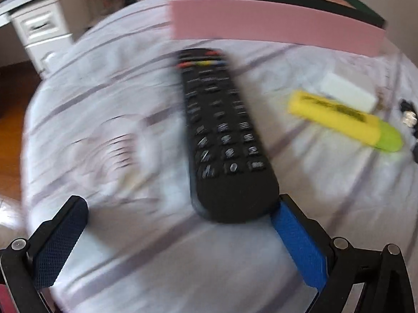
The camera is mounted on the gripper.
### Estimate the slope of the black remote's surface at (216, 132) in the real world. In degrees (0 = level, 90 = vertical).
2 degrees

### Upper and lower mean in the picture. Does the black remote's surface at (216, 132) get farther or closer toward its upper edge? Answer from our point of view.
farther

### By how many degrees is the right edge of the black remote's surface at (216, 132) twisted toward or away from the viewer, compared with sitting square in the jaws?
5 degrees toward

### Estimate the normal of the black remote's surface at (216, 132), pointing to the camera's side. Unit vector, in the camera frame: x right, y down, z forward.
x=0.04, y=-0.57, z=-0.82

